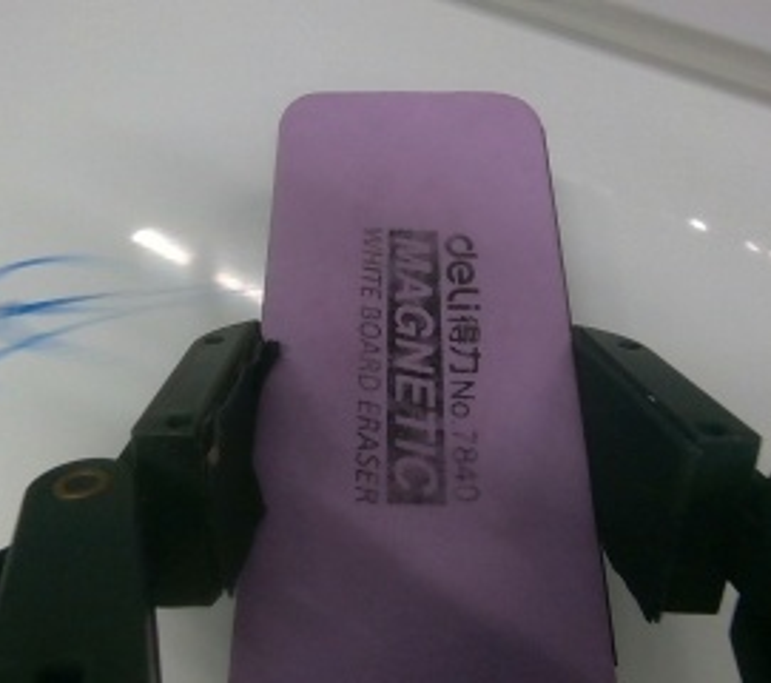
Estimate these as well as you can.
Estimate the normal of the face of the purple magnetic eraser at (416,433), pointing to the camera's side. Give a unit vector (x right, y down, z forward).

x=0.01, y=-0.32, z=-0.95

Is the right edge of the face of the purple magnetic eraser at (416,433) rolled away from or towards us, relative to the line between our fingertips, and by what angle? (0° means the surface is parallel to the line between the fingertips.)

3° towards us

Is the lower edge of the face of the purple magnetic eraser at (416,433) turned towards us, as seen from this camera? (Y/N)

Y

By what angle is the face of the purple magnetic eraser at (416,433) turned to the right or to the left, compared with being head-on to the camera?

3° to the right

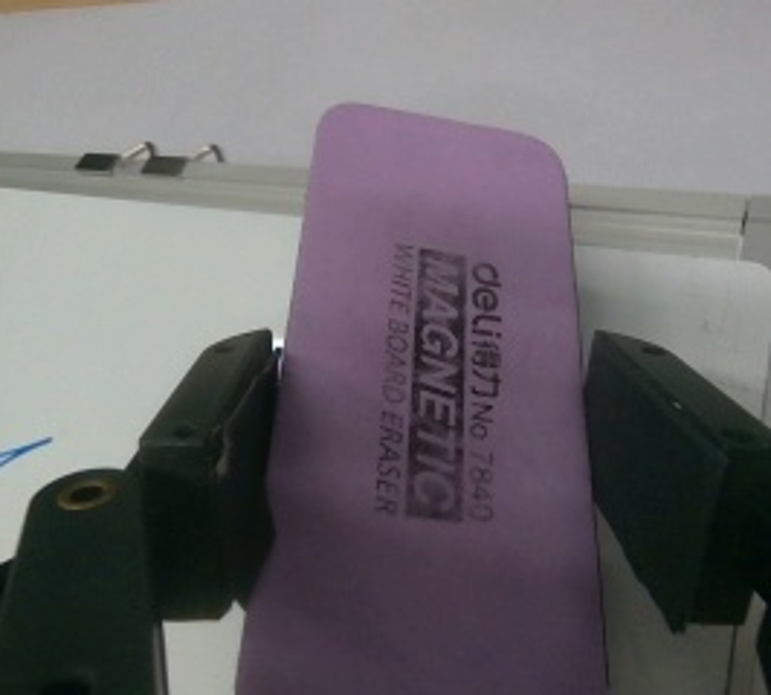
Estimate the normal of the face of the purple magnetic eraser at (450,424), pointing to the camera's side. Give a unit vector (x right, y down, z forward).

x=0.10, y=-0.36, z=-0.93

